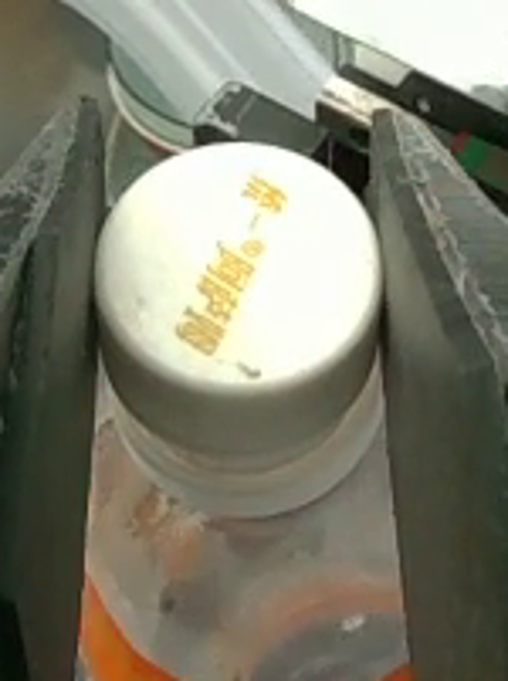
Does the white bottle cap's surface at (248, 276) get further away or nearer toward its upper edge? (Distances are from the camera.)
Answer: Further away
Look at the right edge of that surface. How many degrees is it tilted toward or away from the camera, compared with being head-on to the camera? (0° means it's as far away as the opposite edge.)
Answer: 0 degrees
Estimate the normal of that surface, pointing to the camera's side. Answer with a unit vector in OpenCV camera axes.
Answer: [0.00, -0.44, -0.90]
